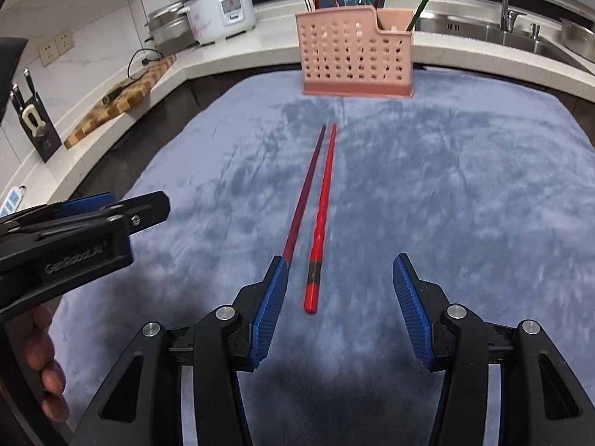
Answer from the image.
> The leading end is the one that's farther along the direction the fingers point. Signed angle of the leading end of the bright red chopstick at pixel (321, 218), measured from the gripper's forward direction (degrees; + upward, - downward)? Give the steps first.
Ends: upper (335, 123); lower (309, 313)
Axis, lower to upper (right, down, forward): (0.16, -0.79, 0.60)
Fingers: (0.15, -0.35, 0.93)
Result: 32
